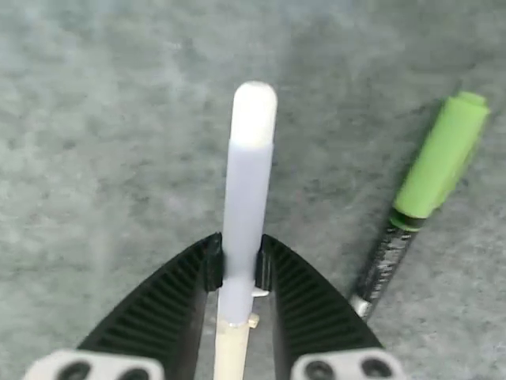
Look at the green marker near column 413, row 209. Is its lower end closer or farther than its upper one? farther
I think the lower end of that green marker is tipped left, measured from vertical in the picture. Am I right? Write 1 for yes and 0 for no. 1
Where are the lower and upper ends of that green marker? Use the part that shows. column 356, row 314 and column 474, row 94
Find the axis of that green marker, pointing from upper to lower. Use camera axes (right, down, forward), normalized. x=-0.24, y=0.85, z=0.47
